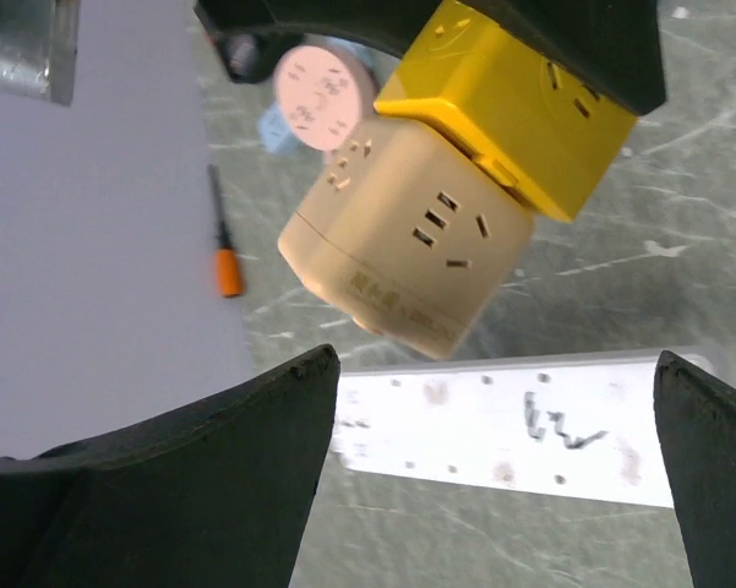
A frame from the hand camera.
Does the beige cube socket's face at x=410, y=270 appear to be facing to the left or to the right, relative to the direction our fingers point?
Right

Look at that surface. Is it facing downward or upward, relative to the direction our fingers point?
Up

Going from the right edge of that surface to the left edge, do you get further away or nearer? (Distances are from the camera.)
Nearer

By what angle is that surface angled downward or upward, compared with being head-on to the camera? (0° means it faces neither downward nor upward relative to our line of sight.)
Down by 14°

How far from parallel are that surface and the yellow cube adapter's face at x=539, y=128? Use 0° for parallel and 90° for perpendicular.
5°

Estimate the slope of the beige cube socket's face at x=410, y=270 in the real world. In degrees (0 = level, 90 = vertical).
62°

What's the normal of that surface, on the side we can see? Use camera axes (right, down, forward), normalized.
[0.26, 0.27, -0.93]

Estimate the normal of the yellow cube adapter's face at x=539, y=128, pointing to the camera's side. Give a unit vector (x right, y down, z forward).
[0.33, 0.29, -0.90]

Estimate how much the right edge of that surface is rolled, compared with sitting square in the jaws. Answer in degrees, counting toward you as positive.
-35

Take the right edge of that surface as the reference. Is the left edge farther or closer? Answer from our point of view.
Closer

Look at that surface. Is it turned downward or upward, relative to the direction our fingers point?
Up

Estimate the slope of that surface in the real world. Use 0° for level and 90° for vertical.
67°

